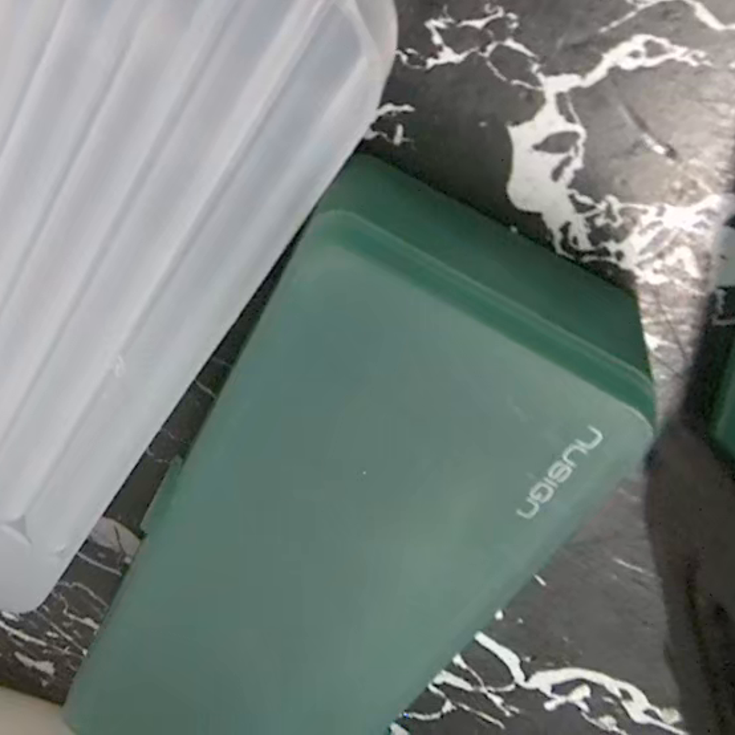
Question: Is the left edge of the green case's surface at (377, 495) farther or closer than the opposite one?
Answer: farther

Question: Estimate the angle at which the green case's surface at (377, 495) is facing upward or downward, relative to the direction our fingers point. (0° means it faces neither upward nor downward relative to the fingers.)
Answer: up by 1 degree

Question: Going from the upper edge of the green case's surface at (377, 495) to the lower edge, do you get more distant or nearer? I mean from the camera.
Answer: more distant

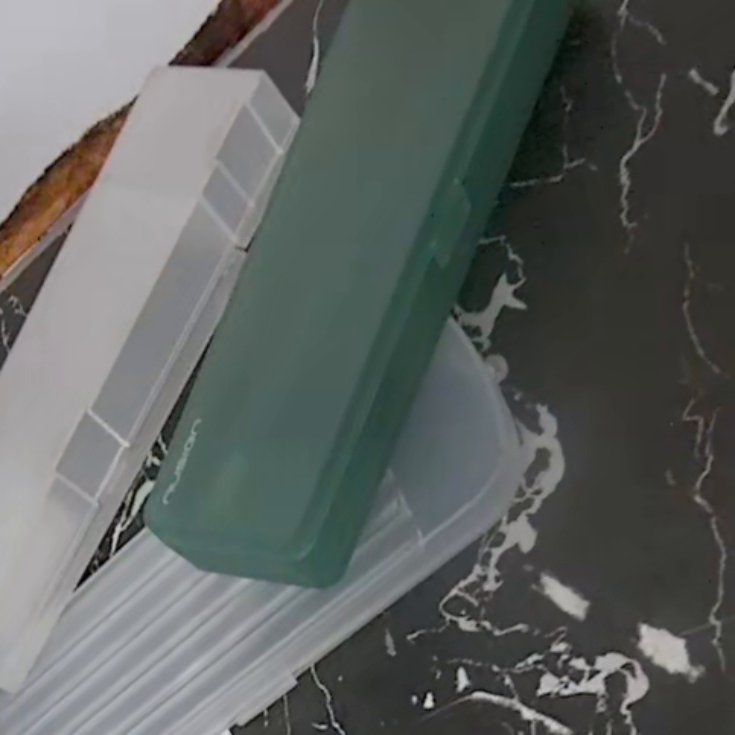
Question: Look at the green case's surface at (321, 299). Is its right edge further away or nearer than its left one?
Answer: nearer

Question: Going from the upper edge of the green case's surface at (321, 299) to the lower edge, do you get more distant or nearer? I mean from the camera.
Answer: nearer

